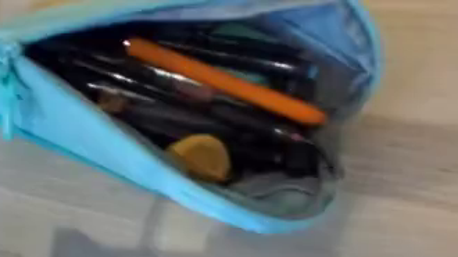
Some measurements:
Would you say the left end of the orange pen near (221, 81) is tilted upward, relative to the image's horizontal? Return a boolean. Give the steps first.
Ends: left (125, 43); right (325, 121)
Result: True
